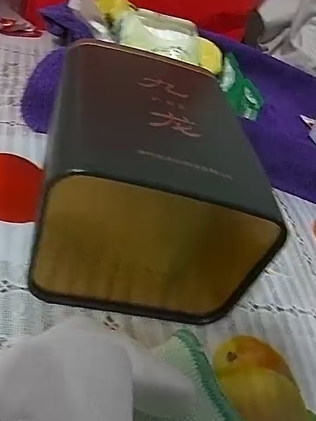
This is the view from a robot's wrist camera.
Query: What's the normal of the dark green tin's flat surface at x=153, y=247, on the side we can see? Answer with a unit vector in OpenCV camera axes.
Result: x=0.08, y=0.67, z=-0.74
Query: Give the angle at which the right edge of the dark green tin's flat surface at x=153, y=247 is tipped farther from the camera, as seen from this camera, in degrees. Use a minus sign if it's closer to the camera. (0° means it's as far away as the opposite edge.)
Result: 5
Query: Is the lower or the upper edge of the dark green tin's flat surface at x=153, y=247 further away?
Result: The lower edge
